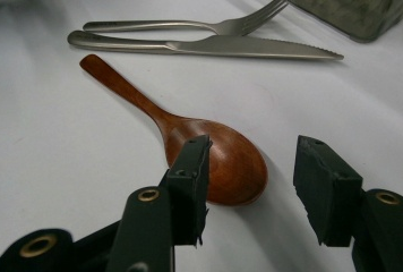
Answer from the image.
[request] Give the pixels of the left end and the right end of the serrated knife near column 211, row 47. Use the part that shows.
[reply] column 68, row 44 and column 343, row 51
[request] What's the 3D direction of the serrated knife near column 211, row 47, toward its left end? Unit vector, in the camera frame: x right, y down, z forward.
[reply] x=-0.92, y=-0.12, z=0.37
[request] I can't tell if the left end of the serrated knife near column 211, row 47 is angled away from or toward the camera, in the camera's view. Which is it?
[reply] Away from the camera
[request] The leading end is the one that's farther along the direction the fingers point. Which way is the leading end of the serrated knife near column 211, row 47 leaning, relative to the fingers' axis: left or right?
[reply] Left
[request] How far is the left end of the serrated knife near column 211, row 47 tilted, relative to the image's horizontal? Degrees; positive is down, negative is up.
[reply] -2
